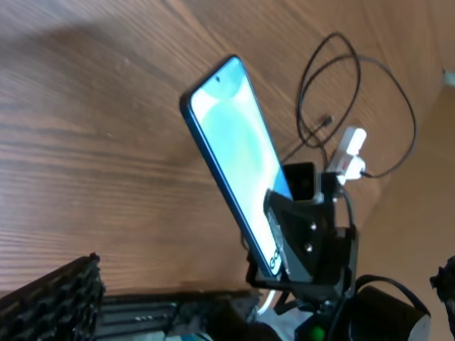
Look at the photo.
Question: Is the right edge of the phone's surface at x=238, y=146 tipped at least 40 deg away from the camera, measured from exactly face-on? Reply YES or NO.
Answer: YES

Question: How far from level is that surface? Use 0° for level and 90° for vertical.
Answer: 30 deg

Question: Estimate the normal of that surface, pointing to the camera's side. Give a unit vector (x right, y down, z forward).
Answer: (0.81, -0.05, -0.58)

